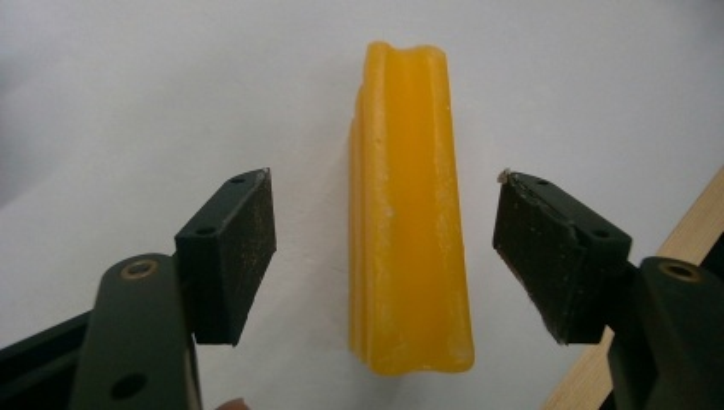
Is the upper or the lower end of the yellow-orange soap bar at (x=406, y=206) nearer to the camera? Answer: the lower end
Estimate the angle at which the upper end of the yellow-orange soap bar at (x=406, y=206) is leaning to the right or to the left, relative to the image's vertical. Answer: 3 degrees to the left
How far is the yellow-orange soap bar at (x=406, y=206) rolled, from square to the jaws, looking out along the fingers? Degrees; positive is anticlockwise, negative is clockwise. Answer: 1
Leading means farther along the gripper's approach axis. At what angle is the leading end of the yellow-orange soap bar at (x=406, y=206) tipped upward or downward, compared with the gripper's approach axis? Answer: 56 degrees upward
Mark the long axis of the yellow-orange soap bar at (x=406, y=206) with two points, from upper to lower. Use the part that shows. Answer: (x=398, y=40) and (x=414, y=373)
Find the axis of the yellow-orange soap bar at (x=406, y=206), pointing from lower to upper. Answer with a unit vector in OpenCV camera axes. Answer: x=-0.01, y=-0.96, z=0.29
